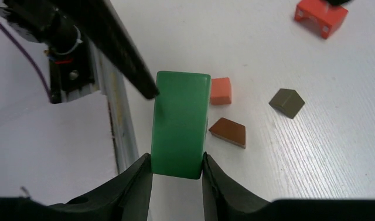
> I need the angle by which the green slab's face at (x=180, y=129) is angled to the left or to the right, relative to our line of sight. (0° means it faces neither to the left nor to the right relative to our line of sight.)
Left by 7°.
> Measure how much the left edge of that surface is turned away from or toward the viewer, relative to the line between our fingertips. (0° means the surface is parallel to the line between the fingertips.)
Away by 5°.
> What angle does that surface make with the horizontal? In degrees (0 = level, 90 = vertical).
21°.
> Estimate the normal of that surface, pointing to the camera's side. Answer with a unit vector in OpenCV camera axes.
(-0.09, -0.02, -1.00)
